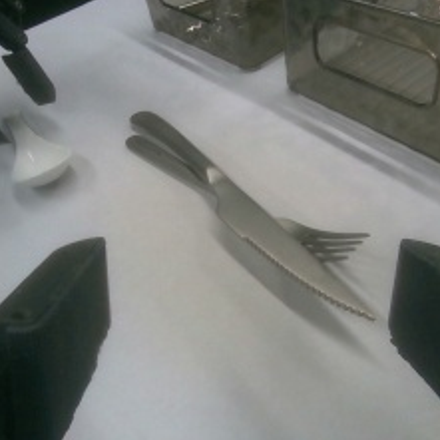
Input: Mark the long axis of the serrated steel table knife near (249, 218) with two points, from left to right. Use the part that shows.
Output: (132, 116) and (369, 323)
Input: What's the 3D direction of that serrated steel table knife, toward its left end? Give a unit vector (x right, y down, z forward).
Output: x=-0.51, y=-0.49, z=0.71
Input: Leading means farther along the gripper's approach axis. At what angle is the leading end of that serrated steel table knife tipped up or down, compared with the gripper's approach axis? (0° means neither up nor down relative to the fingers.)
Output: 19° up
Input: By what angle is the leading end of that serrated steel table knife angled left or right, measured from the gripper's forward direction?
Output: 31° left
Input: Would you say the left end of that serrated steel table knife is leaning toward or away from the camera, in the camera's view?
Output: away from the camera
